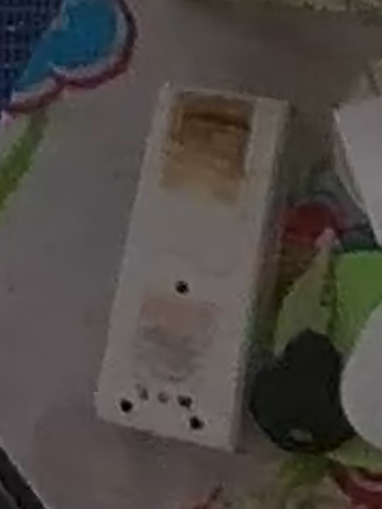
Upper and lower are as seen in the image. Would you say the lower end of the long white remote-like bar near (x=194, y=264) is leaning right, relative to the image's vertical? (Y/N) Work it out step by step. Ends: lower (x=164, y=441); upper (x=230, y=86)
Result: N
